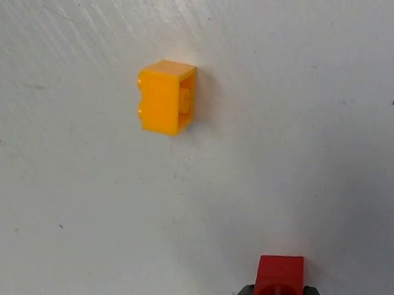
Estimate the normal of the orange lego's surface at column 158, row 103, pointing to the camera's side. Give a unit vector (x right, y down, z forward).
(-0.31, 0.24, -0.92)

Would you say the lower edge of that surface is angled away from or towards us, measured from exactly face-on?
away from us

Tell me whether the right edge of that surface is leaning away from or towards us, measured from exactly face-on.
towards us

